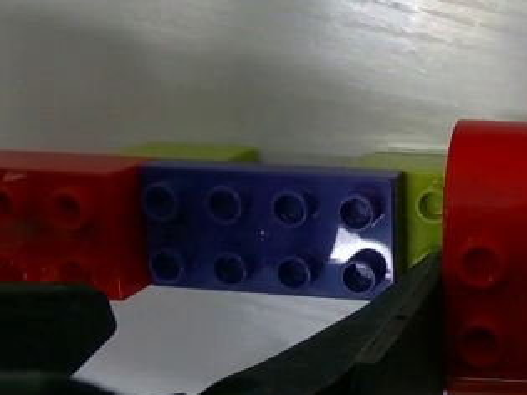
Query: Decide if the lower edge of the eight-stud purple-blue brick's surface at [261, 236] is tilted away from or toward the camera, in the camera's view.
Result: Away.
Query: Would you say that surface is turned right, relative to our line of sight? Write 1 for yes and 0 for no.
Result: 0
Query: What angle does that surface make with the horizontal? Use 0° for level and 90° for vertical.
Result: 2 degrees.
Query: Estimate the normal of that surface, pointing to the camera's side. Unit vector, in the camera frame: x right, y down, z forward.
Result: x=-0.43, y=0.22, z=-0.88
